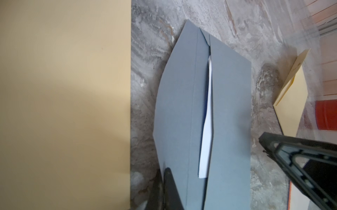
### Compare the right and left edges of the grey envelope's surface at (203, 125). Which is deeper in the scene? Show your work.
Normal (right, down, forward): x=0.50, y=-0.08, z=-0.86
Result: right

